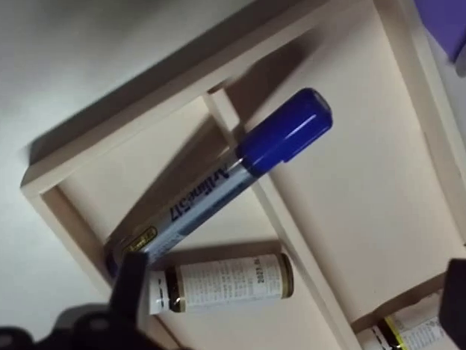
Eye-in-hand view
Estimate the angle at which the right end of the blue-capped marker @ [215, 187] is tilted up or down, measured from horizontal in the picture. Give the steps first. Ends: right [324, 99]; left [110, 273]
Result: 39° up
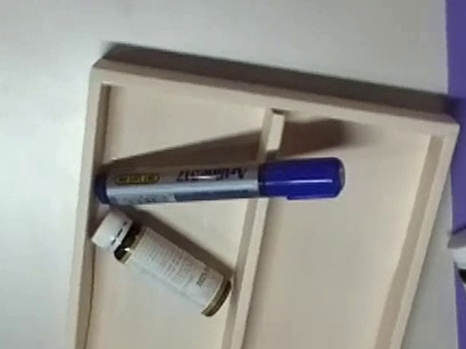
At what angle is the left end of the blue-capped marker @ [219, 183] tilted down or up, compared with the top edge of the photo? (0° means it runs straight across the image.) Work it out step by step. Ends: left [94, 191]; right [344, 176]
Result: 3° down
